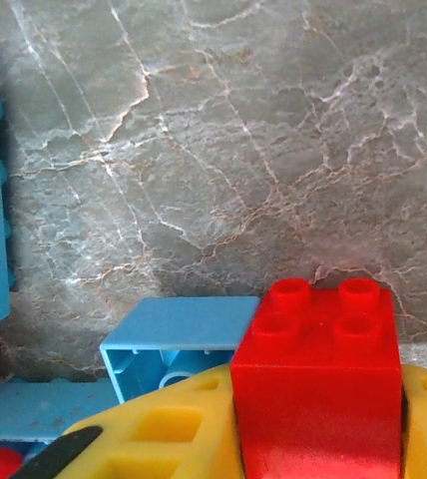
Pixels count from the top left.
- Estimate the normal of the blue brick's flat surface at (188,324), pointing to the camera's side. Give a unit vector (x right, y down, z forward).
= x=-0.17, y=-0.89, z=-0.41
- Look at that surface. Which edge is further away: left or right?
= the left edge
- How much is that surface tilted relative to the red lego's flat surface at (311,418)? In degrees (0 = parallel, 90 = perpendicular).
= 82 degrees
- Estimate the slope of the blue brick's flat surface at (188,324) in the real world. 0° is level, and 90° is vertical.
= 87 degrees
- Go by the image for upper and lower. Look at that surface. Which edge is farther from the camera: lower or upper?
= the upper edge
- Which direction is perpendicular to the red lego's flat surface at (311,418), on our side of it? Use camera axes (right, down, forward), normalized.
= x=-0.32, y=0.32, z=-0.89
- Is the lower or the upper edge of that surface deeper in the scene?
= the lower edge
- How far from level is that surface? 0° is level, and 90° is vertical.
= 6 degrees
